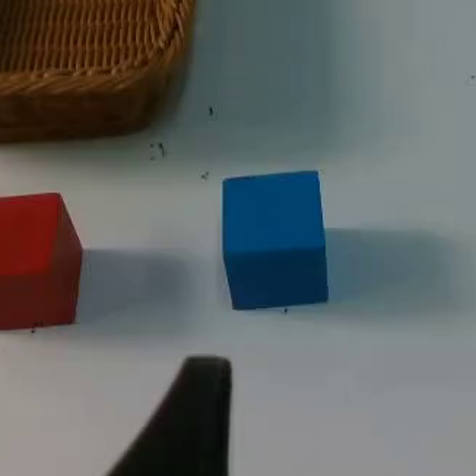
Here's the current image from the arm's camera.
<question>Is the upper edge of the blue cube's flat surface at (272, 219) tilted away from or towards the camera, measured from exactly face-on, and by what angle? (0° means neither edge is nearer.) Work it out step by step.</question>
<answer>Normal (right, down, forward): (-0.11, -0.60, -0.79)
Result: 38° away from the camera</answer>
